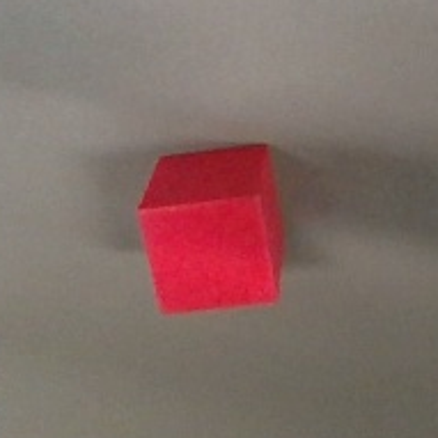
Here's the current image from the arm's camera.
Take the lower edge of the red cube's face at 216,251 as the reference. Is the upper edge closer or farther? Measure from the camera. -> Closer
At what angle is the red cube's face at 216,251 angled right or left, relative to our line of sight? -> Left by 7 deg
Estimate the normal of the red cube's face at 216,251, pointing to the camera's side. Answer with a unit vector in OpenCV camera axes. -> x=-0.10, y=0.48, z=-0.87
